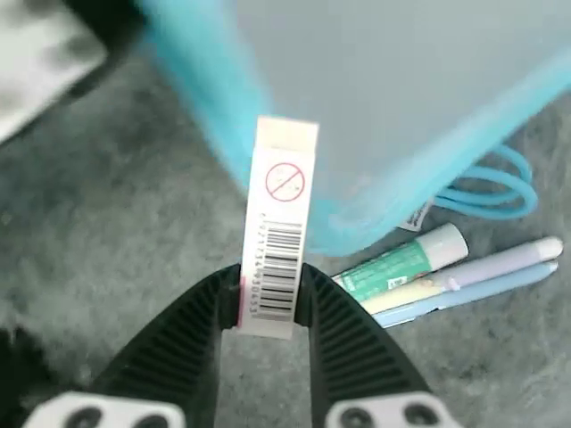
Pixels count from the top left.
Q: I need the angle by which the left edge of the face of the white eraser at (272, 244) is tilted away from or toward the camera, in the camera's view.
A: 2 degrees away
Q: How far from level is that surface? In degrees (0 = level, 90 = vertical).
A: 3 degrees
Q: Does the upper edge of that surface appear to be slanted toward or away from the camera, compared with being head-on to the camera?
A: toward
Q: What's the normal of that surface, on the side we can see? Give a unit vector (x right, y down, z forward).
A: [0.00, 0.24, -0.97]
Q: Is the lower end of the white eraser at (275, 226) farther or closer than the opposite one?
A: farther
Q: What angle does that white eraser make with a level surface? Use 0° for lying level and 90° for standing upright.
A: 3 degrees
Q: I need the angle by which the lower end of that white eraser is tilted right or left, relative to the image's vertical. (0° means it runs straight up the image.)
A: 8 degrees left
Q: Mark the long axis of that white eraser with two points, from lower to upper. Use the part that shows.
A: (259, 336) and (291, 119)
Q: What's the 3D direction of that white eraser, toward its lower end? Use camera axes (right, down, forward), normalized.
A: [-0.15, 0.96, 0.23]
